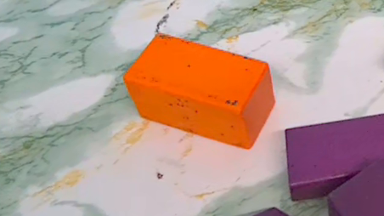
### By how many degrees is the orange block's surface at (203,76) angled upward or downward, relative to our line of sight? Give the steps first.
Normal (right, down, forward): x=-0.22, y=-0.59, z=-0.78
Result: 40° up

